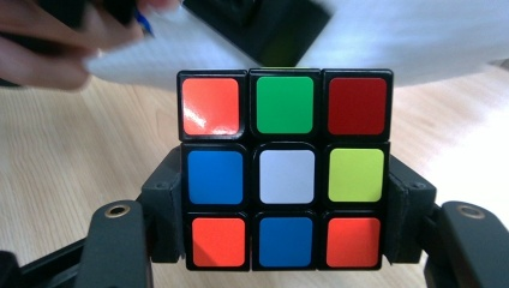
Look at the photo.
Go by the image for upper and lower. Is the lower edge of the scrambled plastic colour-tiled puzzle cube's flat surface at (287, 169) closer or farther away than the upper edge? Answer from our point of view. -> Farther away
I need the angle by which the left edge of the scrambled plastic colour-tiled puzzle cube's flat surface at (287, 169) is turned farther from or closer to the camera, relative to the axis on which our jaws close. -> 1° farther
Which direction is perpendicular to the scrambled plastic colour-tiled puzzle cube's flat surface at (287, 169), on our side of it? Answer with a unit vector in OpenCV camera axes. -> [-0.01, 0.13, -0.99]
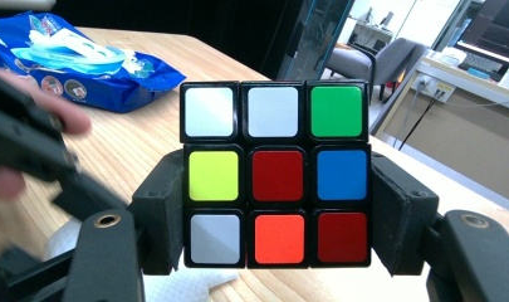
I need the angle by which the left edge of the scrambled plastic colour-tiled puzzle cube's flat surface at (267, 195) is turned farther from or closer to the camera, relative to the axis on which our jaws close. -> 3° farther
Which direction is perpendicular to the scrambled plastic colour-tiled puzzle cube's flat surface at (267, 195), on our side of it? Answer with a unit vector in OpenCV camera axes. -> [-0.03, -0.01, -1.00]
